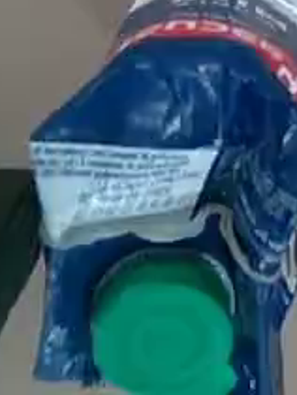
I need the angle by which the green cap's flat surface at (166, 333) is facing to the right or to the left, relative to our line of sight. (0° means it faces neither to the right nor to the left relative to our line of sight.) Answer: To the left by 6 degrees
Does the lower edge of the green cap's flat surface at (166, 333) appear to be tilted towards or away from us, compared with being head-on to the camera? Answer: Away from us
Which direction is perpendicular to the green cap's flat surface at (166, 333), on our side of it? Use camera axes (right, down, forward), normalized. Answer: x=-0.12, y=0.48, z=-0.87
